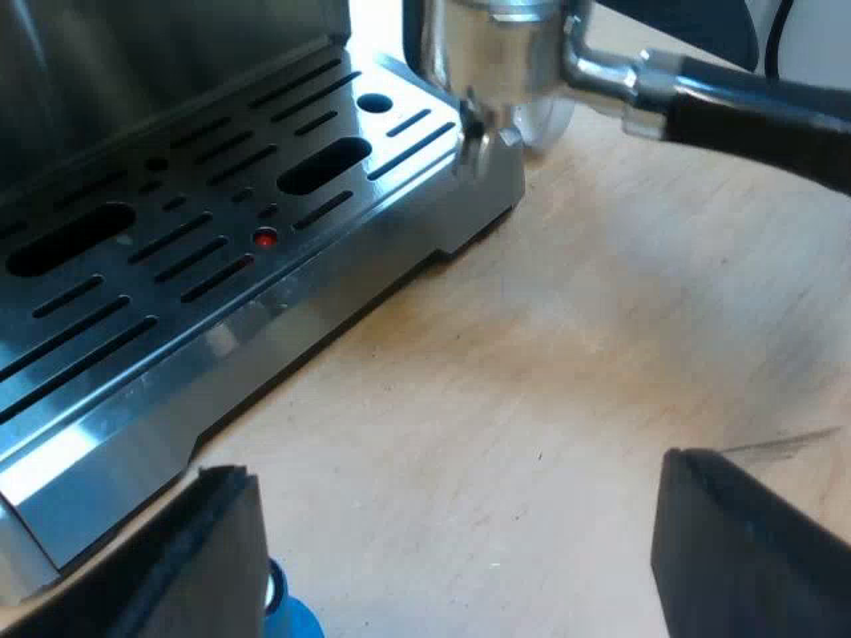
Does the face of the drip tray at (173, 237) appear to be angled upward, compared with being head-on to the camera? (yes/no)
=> yes
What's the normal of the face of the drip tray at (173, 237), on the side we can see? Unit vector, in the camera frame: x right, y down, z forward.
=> (0.11, -0.67, -0.74)
